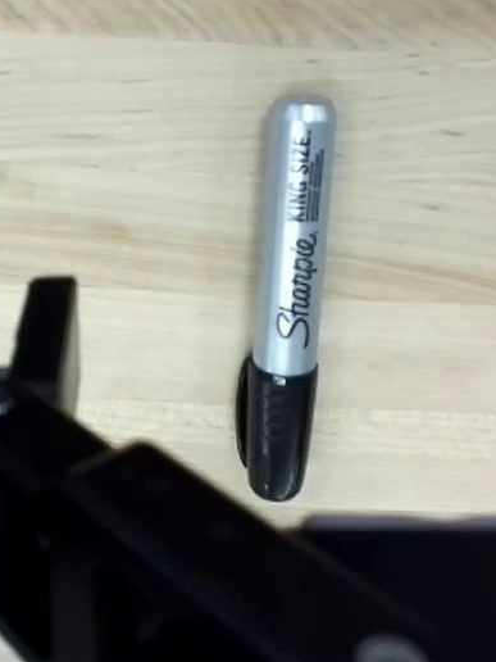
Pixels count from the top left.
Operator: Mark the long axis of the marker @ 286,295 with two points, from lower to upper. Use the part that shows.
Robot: 269,499 and 303,97
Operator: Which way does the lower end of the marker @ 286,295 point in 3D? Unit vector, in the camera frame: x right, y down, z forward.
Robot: (-0.07, 0.92, 0.40)
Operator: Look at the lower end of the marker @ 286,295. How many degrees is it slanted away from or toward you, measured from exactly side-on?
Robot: 22 deg away from me
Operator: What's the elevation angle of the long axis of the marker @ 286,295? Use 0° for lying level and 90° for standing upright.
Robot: 1 deg
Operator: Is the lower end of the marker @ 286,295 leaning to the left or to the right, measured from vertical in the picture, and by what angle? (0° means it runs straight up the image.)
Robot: 5 deg to the left
